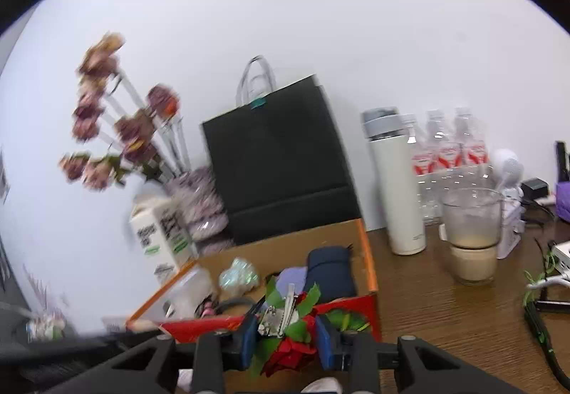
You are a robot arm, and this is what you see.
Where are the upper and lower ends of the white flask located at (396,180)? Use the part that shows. (378,108) and (408,254)
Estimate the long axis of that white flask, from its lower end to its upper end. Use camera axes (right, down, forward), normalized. x=-0.29, y=-0.95, z=-0.13
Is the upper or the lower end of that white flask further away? the lower end
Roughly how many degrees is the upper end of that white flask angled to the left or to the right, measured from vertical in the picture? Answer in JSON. {"direction": "left", "degrees": 11}
